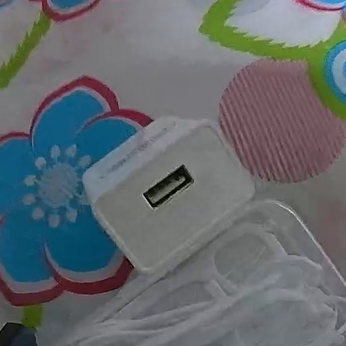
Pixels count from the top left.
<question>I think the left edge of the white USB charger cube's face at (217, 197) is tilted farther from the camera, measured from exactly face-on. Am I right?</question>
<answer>no</answer>
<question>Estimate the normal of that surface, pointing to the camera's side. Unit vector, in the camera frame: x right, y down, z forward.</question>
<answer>(0.22, 0.01, -0.98)</answer>
